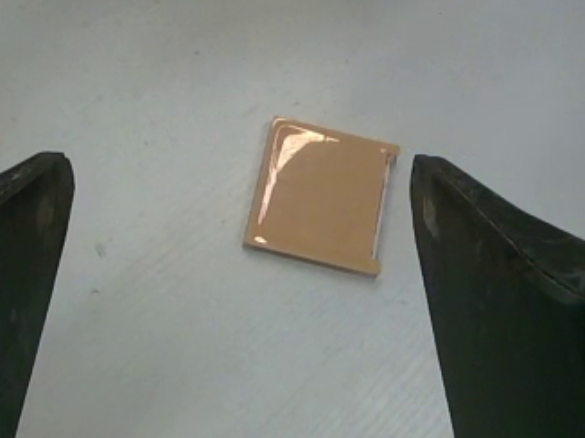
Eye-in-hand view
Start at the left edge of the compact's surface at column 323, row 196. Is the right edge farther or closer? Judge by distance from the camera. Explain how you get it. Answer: Normal (right, down, forward): (0.13, -0.22, -0.97)
Result: farther
